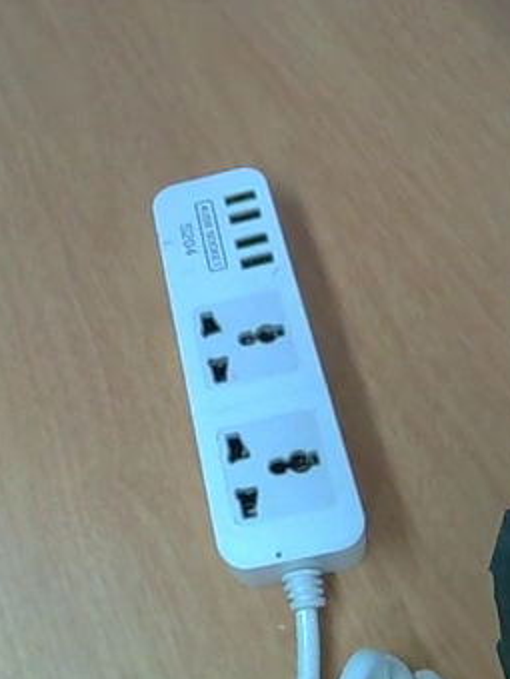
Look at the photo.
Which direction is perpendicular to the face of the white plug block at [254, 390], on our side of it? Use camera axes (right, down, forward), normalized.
x=-0.10, y=-0.44, z=-0.89
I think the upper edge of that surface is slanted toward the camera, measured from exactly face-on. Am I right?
No
